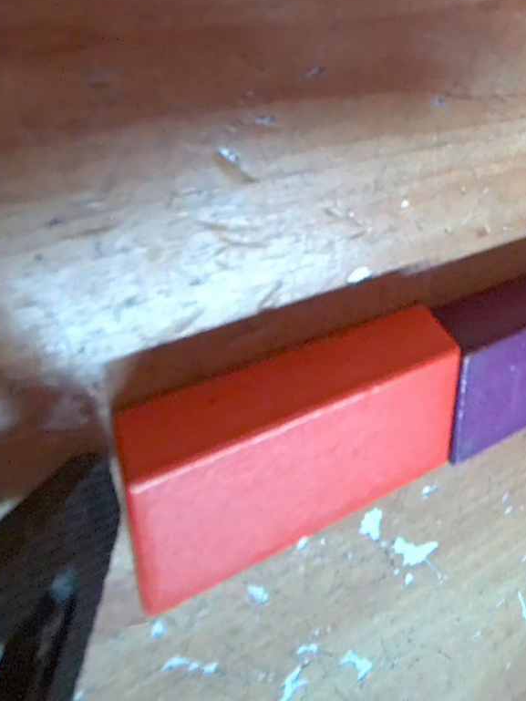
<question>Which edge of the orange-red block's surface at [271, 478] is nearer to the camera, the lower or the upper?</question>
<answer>Upper</answer>
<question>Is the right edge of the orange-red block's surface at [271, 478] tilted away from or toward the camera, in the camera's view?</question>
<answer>Away</answer>
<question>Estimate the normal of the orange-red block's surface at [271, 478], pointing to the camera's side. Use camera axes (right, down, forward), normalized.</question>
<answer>x=0.34, y=0.59, z=-0.73</answer>
